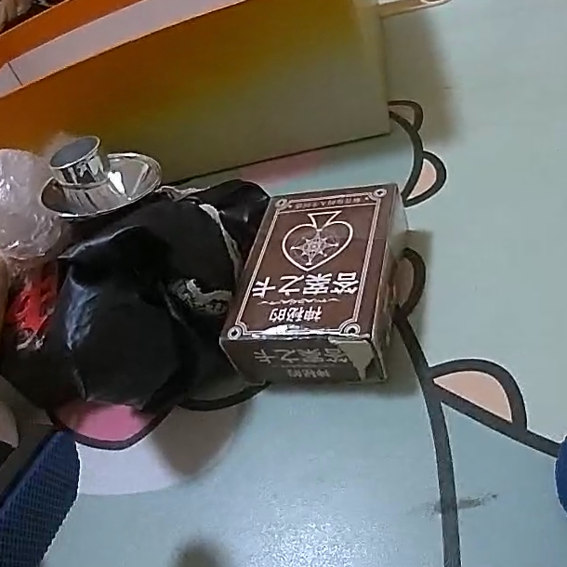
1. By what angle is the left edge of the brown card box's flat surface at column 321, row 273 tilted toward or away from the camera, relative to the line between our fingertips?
18° away
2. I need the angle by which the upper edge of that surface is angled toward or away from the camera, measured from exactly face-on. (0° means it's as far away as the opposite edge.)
44° away
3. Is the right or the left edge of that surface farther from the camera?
left
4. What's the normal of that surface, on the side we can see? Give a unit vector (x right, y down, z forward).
[-0.33, -0.65, -0.68]
